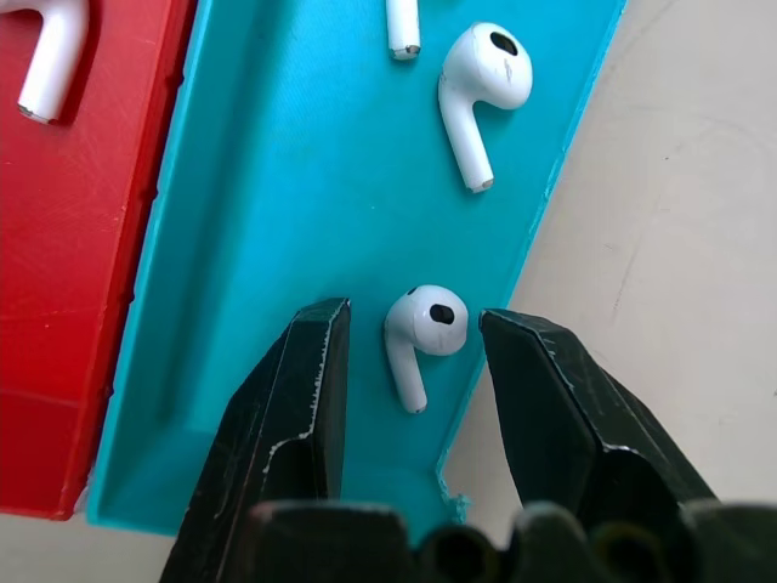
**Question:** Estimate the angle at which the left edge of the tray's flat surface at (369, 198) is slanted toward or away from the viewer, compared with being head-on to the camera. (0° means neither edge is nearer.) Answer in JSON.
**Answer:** {"direction": "toward", "degrees": 7}

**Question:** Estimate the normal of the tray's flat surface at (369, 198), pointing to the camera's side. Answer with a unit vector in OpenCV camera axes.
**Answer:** (0.15, 0.21, -0.97)

